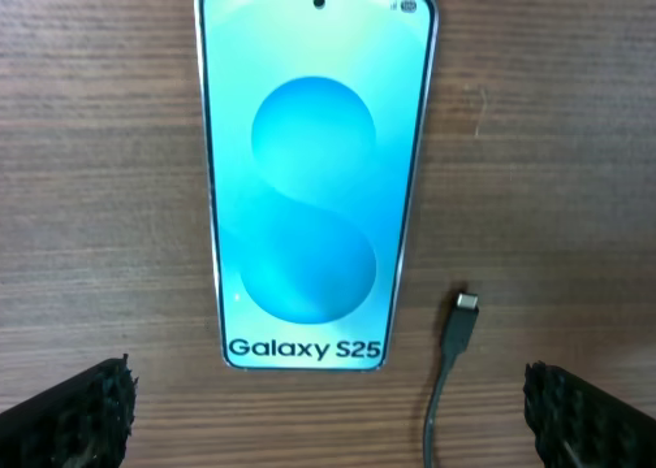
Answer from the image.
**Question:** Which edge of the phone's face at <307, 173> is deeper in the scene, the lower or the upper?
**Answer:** the lower edge

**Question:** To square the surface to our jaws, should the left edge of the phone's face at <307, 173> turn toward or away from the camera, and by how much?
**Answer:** turn it 4 degrees away from the camera

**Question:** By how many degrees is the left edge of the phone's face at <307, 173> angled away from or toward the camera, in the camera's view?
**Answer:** 0 degrees

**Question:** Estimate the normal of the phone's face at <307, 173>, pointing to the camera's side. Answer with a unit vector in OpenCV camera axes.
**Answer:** [0.05, 0.44, -0.90]

